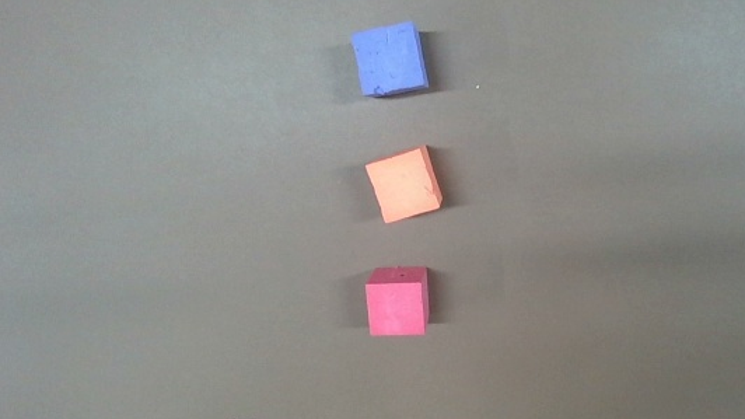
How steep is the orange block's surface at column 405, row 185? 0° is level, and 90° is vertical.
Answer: 1°.
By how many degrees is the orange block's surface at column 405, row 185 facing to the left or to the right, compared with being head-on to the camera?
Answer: 8° left.
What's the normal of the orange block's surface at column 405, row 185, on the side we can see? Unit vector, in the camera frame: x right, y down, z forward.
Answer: (-0.19, 0.15, -0.97)
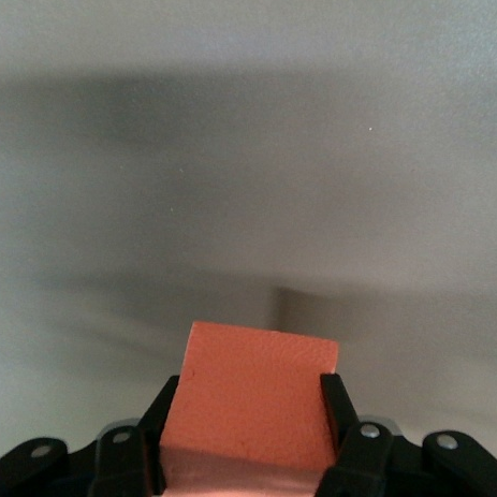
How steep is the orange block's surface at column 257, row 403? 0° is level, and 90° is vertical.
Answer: 78°.
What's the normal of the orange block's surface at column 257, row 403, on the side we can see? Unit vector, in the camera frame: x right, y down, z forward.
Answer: (0.05, -0.82, -0.58)
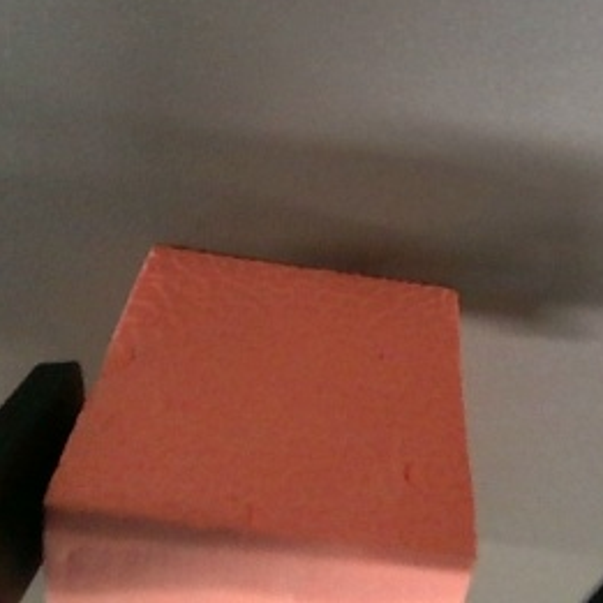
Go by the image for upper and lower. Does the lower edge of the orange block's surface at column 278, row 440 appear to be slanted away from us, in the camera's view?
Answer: No.
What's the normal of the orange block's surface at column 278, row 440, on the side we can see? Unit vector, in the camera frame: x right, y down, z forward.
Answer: (0.11, -0.73, -0.68)
